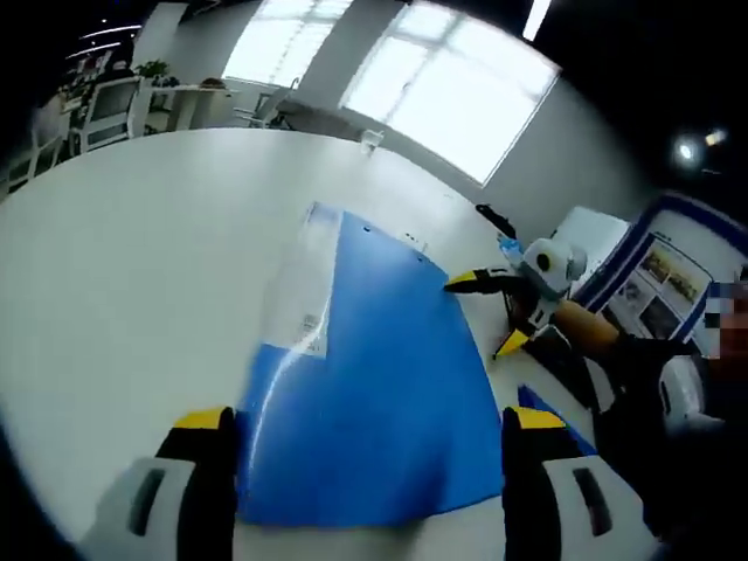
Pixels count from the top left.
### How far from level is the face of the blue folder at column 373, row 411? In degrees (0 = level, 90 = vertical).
2°.

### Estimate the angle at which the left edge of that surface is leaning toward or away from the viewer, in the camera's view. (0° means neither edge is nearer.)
30° toward the viewer.

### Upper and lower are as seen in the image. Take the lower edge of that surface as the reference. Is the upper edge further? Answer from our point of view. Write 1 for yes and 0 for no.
1

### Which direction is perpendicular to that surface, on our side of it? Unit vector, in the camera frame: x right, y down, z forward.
[0.47, -0.73, -0.50]

